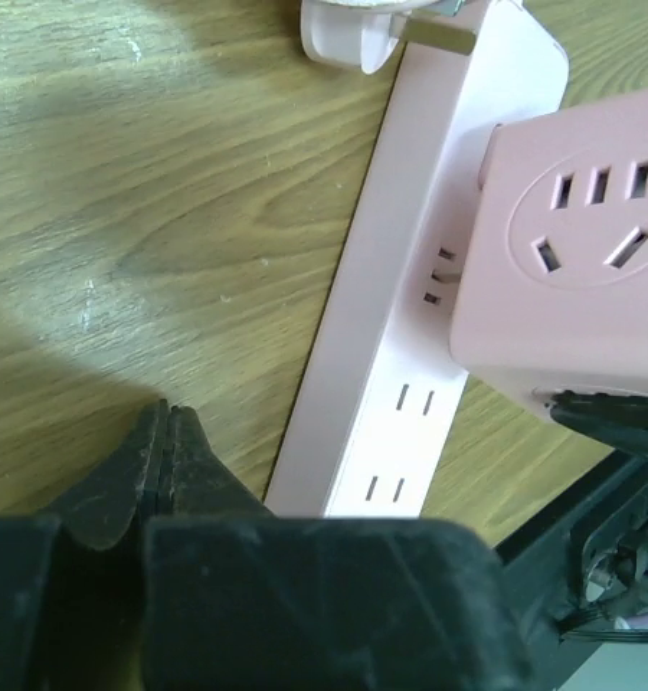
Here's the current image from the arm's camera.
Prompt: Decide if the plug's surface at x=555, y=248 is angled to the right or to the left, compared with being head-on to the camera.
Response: To the left.

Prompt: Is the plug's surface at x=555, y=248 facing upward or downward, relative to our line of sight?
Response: Upward.

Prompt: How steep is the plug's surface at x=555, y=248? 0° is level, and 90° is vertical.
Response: 88 degrees.

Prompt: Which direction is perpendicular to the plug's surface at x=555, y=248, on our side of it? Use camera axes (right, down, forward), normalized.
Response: (-0.61, -0.32, -0.73)

